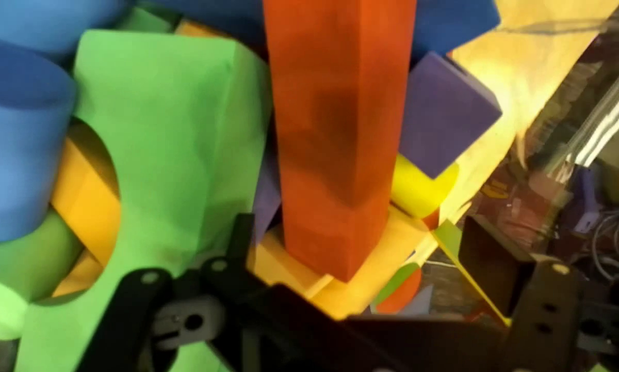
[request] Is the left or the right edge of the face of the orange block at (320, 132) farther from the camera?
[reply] The left edge.
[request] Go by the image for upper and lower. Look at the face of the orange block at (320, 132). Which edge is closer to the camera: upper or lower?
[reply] The upper edge.
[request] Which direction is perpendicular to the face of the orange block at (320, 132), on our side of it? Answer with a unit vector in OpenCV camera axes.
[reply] [-0.40, 0.55, -0.73]
